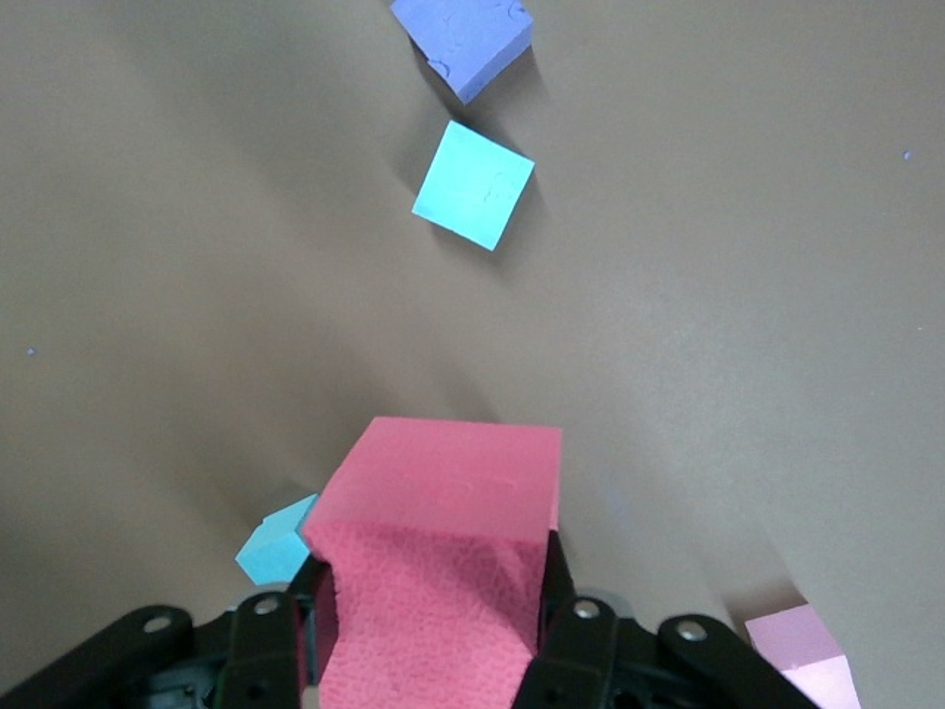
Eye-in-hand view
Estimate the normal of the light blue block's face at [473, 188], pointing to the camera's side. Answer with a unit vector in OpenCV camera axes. (-0.03, 0.29, -0.96)
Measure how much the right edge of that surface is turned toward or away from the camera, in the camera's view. 1 deg toward the camera
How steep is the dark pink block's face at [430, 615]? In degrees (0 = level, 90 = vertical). 9 deg
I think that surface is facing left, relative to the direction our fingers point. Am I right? yes
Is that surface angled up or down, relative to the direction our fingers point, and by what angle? 7 deg down
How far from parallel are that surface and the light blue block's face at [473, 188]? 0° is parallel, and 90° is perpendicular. 10 deg
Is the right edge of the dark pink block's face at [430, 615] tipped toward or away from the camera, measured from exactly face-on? toward the camera
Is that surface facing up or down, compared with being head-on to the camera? down
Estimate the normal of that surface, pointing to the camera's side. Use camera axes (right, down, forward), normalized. (-0.19, 0.20, -0.96)
